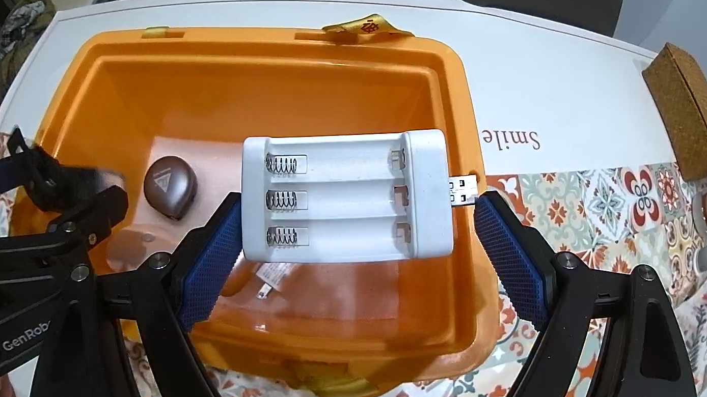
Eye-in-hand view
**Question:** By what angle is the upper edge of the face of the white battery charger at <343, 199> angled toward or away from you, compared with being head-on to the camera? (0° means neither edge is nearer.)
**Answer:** Away by 2 degrees.

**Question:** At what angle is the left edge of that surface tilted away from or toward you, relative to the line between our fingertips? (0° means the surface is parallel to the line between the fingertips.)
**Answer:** Toward by 3 degrees.

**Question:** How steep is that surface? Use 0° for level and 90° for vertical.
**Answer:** 16 degrees.

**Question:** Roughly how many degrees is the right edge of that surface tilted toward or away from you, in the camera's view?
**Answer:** 0 degrees.

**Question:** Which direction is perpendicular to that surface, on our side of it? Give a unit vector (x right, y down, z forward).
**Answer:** x=0.03, y=-0.04, z=-1.00

